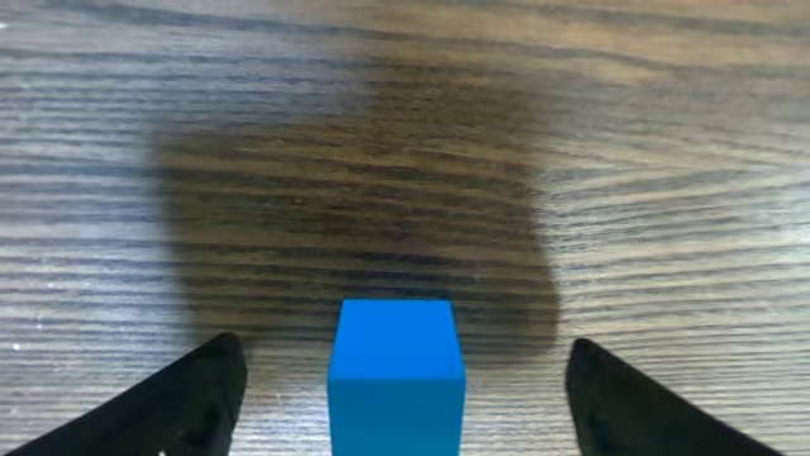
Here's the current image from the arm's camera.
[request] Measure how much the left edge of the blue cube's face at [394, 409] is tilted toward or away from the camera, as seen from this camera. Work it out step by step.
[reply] Normal (right, down, forward): [0.04, 0.34, -0.94]
Result: Toward the camera by 1 deg.
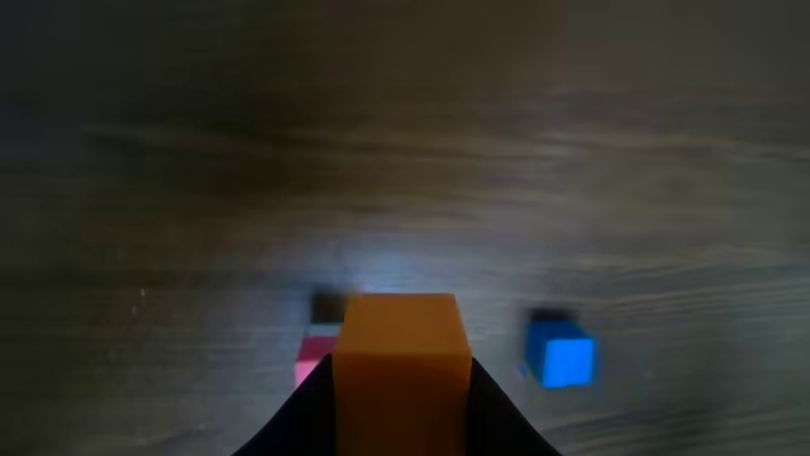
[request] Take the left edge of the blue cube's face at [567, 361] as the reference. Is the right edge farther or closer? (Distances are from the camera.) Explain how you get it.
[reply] Normal (right, down, forward): [0.07, 0.13, -0.99]
Result: Farther.
